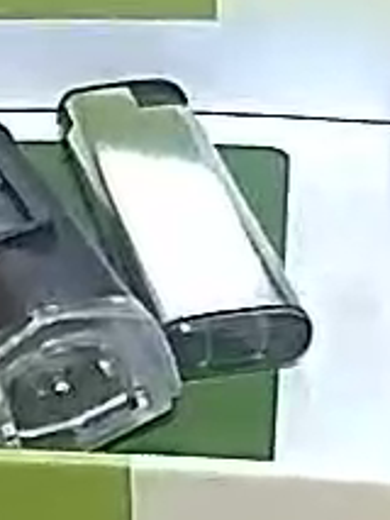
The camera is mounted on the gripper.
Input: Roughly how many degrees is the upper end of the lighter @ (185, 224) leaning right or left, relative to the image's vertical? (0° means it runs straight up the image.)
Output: 30 degrees left.
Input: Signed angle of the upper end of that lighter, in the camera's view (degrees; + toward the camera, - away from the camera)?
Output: -55
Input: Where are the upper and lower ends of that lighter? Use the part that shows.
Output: (98, 76) and (269, 374)
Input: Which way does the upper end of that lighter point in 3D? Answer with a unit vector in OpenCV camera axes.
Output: [-0.28, -0.53, 0.80]
